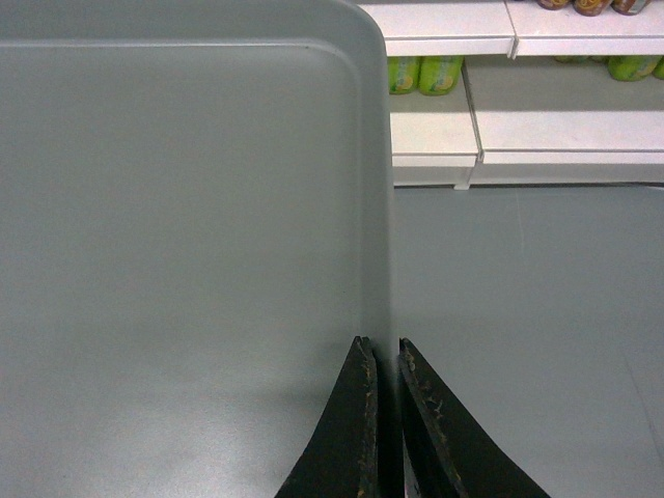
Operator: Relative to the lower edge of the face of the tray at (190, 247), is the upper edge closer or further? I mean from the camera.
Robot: further
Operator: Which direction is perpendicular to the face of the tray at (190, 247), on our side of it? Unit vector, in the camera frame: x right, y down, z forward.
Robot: [-0.02, -0.45, -0.89]
